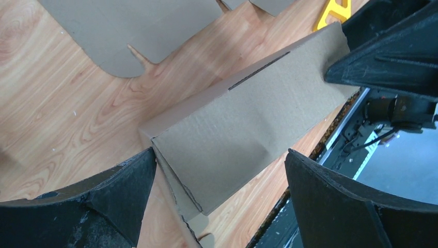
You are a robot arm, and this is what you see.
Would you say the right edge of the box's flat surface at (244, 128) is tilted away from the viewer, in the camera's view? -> yes
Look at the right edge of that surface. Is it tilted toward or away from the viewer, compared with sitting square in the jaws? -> away from the viewer
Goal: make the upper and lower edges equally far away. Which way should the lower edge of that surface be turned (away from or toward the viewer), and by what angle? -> turn it 1 deg toward the viewer
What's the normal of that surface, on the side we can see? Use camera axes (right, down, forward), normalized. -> [0.32, 0.00, -0.95]
